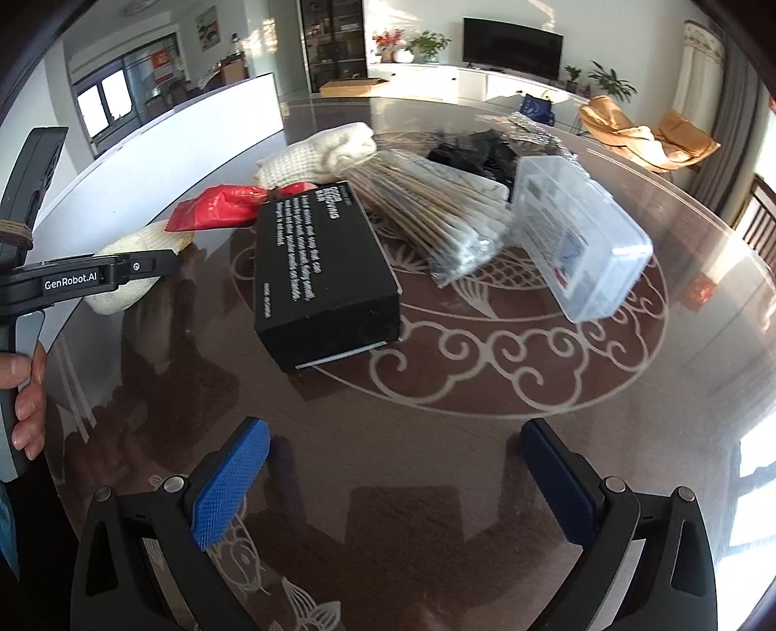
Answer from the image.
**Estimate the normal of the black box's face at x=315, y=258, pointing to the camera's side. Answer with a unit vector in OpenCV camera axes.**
(-0.04, -0.61, -0.79)

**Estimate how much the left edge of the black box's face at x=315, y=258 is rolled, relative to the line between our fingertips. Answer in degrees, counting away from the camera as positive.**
1

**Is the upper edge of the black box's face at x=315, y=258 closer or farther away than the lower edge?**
farther away

